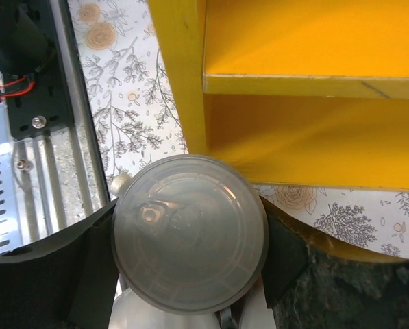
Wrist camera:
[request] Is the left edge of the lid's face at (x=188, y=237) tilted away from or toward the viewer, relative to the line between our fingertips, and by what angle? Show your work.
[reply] Normal (right, down, forward): [-0.03, -0.25, -0.97]
Line between the fingertips: [1.00, 0.00, 0.04]
Result: Away from the viewer by 4 degrees.
